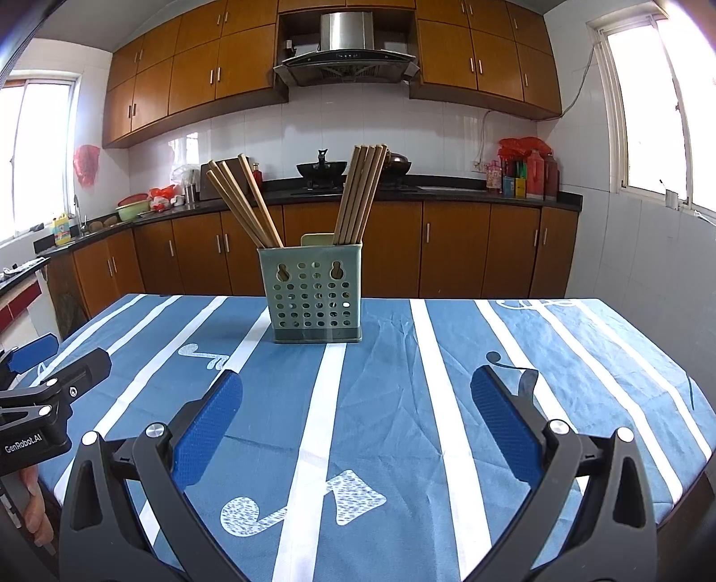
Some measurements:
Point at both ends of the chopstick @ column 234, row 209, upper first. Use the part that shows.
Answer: column 208, row 170 and column 262, row 249
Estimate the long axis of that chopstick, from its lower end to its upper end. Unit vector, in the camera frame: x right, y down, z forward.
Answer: x=-0.34, y=-0.64, z=-0.69
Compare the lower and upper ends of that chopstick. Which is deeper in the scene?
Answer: lower
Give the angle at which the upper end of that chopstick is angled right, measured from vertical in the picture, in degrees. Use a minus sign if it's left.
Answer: -34
